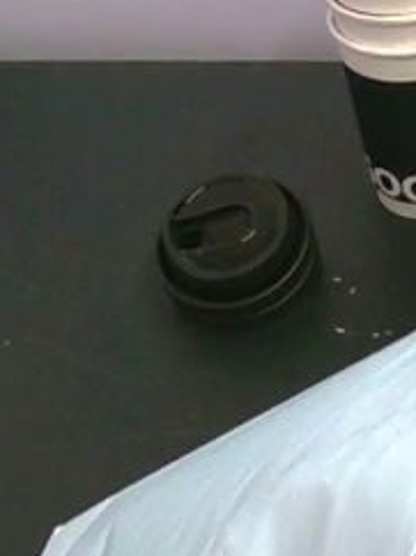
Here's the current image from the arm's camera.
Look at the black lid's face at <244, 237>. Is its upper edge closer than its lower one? no
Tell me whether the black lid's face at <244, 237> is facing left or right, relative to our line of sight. left
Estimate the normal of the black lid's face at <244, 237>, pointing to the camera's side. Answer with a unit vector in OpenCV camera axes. [-0.29, -0.60, -0.74]
